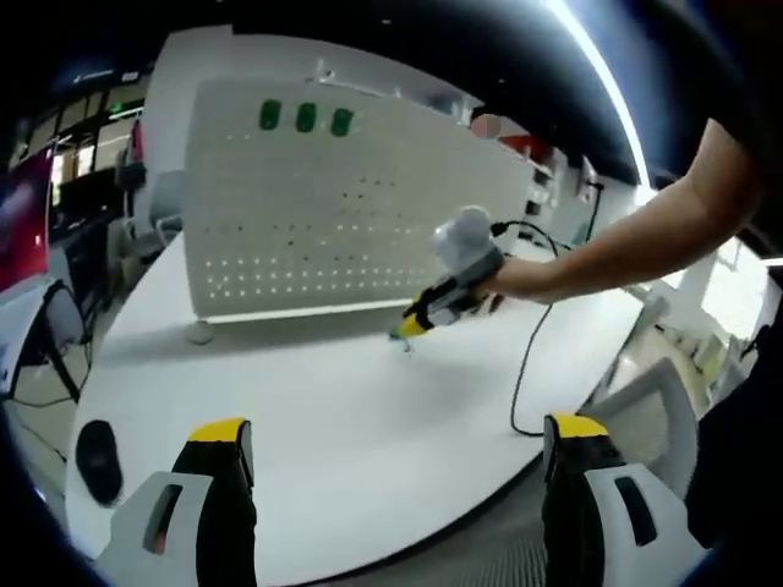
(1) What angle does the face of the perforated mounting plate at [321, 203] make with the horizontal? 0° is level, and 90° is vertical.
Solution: 90°
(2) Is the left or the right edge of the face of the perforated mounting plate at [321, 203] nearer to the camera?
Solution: left
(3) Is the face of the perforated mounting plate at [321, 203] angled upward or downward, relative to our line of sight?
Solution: down
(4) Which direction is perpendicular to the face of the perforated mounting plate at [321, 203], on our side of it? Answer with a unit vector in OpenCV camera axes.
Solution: x=0.47, y=0.46, z=-0.75
